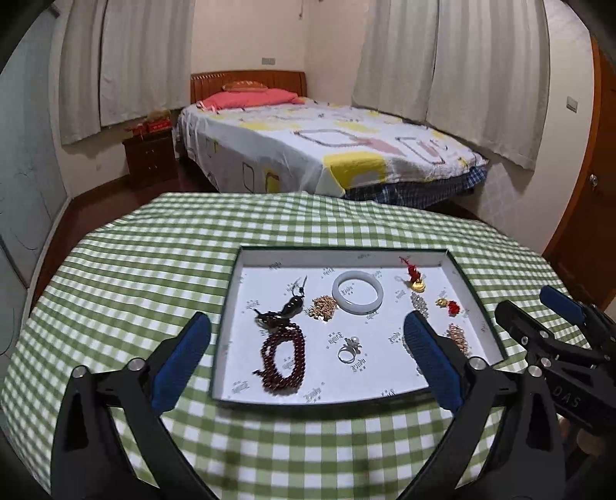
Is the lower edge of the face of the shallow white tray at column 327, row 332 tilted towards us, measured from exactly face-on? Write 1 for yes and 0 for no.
1
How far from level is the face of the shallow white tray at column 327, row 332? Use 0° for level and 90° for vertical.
0 deg.
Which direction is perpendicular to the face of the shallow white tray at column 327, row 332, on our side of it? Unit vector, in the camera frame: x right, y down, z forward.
(0.06, -0.77, -0.64)
